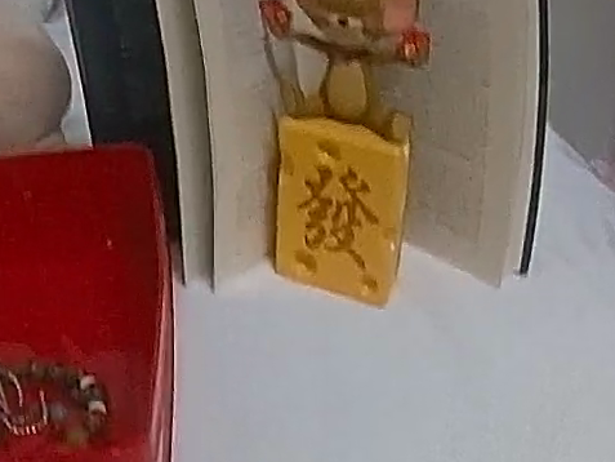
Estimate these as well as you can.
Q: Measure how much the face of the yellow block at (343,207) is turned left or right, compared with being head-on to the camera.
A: left by 13 degrees
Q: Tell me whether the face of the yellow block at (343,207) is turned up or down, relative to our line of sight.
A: down
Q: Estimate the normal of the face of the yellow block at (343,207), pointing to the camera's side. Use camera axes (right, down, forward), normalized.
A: (-0.26, 0.35, -0.90)
